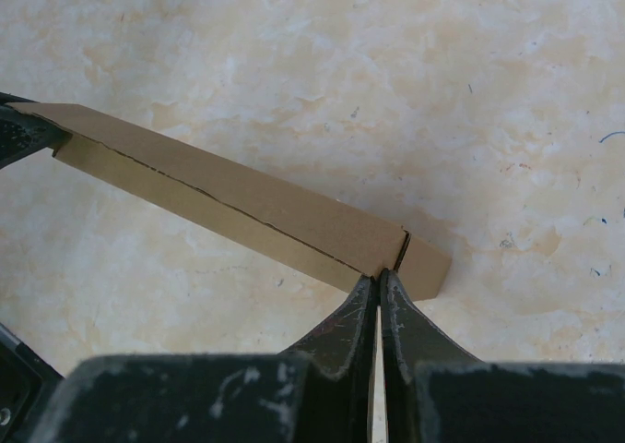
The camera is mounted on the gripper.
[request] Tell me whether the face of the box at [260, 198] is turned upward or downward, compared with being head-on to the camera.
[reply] Up.
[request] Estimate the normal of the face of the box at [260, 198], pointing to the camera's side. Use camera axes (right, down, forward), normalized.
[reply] x=-0.01, y=-0.79, z=-0.61
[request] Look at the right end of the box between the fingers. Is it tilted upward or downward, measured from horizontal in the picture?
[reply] Down.
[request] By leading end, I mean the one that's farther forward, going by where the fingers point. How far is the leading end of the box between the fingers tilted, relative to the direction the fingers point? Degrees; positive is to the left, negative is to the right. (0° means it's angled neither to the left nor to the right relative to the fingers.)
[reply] 64
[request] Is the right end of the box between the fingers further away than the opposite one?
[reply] No.
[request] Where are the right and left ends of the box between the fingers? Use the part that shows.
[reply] [444, 280] and [9, 111]
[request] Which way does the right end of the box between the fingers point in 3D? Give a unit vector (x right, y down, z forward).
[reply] x=0.83, y=0.32, z=-0.46
